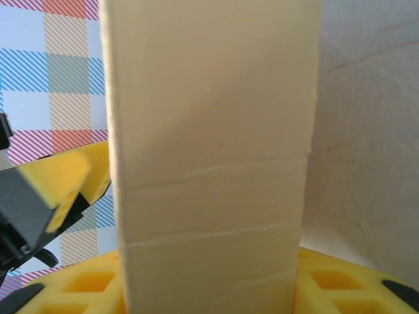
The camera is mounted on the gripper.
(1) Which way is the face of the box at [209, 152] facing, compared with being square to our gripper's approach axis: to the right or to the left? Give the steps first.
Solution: Normal (right, down, forward): (0.16, 0.16, -0.97)
Fingers: (-0.01, -0.44, 0.90)
Result: right
